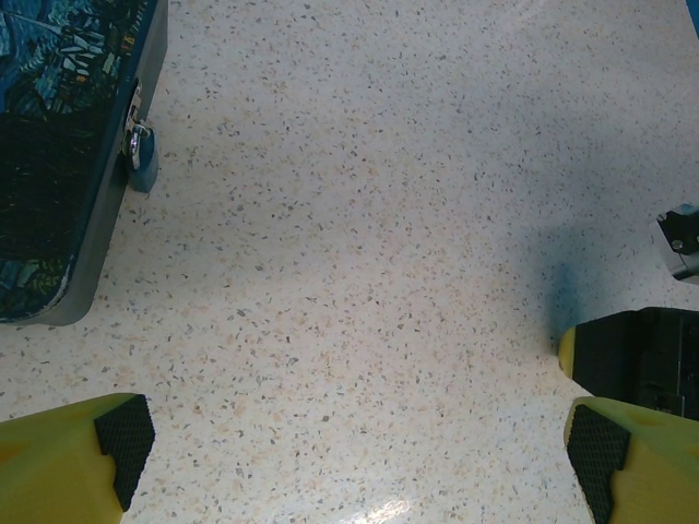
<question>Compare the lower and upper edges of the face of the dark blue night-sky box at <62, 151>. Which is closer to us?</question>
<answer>lower</answer>
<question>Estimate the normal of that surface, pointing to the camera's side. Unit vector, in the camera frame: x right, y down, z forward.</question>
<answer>[0.42, -0.19, -0.89]</answer>
